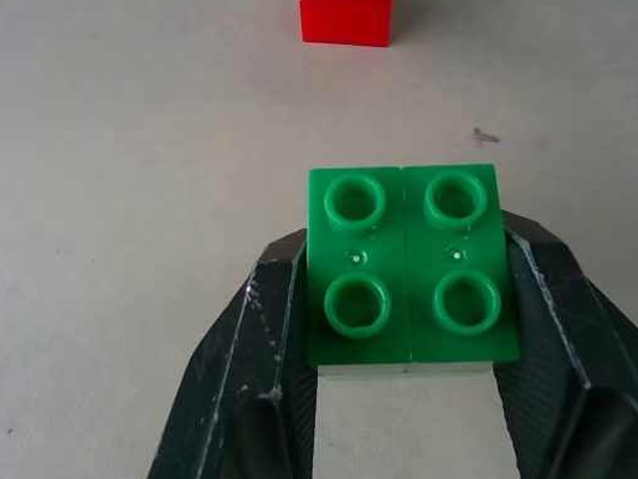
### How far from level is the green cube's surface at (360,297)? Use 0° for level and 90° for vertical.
10 degrees.

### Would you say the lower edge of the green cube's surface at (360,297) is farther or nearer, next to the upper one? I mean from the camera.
Nearer.

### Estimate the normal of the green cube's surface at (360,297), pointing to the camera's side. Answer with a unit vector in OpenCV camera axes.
[-0.17, -0.28, -0.95]

